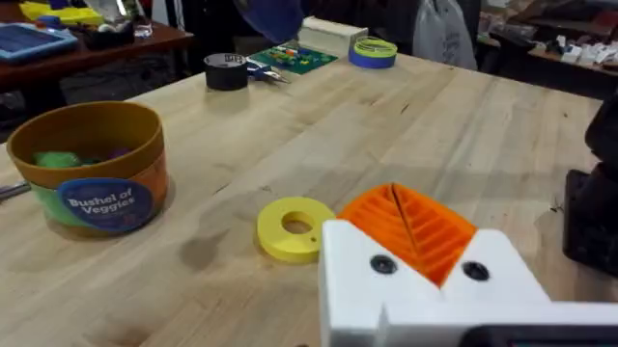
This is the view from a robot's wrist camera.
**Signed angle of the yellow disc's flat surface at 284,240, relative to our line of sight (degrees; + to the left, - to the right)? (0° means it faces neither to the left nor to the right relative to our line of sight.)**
0

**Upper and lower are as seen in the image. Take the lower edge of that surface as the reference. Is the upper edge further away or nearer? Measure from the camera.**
Further away

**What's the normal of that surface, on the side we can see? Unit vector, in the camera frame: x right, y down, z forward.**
[0.05, -0.81, -0.59]

